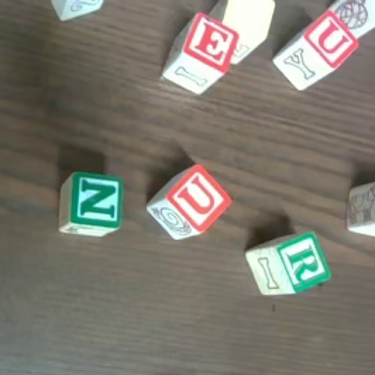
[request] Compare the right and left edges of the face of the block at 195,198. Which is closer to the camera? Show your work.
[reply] Normal (right, down, forward): [0.44, -0.22, -0.87]
Result: left
